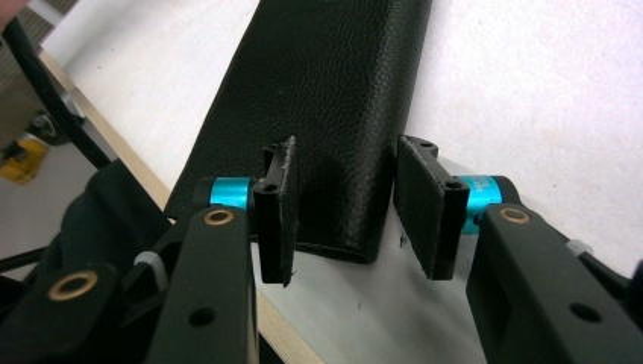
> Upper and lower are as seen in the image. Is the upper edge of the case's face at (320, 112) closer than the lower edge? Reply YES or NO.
NO
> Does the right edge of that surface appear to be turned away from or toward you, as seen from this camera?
toward
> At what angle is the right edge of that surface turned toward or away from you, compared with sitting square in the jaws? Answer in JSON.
{"direction": "toward", "degrees": 26}
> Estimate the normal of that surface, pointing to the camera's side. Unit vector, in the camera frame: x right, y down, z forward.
(-0.44, -0.41, -0.80)
